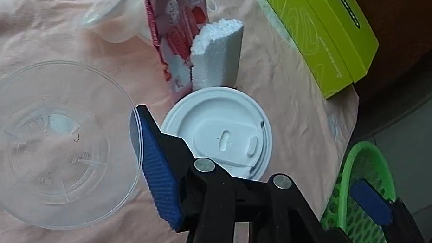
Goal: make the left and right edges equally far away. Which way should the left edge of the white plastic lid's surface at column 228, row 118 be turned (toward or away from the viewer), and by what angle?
Turn it away from the viewer by 8 degrees.
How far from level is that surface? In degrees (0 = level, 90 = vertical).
35 degrees.
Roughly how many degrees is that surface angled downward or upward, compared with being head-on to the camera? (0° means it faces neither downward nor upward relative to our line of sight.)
Upward by 19 degrees.
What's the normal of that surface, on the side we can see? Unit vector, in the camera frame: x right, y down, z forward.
[0.09, -0.32, -0.94]
